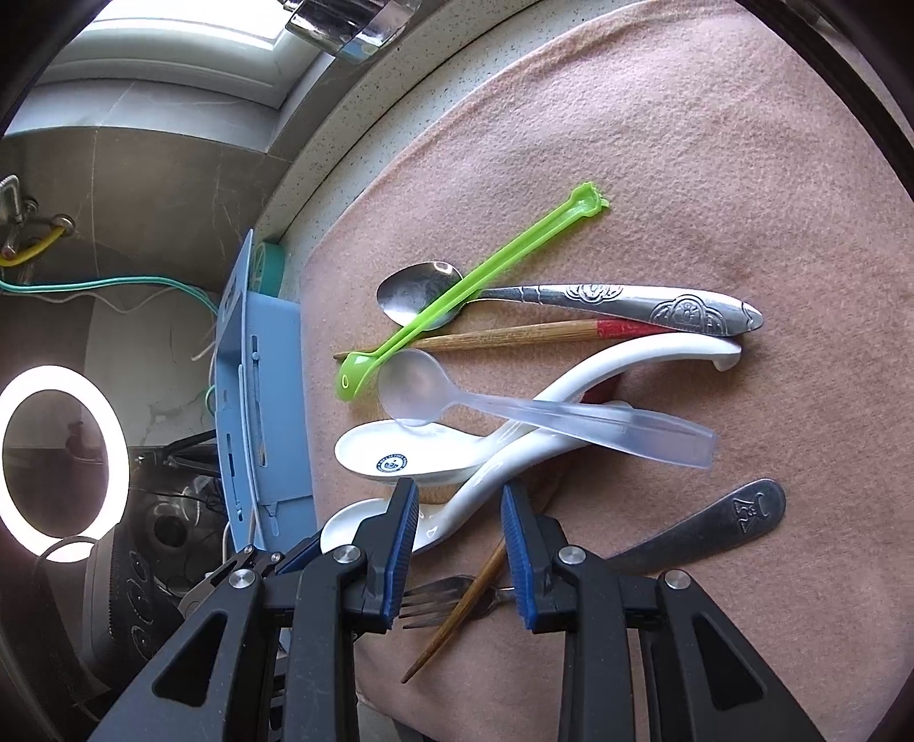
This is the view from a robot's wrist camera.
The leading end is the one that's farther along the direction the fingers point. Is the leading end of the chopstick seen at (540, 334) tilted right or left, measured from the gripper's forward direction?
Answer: left
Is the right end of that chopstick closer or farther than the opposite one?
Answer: closer
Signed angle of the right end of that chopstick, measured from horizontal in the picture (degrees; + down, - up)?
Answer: -5
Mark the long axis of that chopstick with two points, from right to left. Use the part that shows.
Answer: (670, 326) and (409, 347)
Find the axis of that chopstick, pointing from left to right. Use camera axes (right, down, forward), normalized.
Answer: (0.73, -0.02, -0.68)
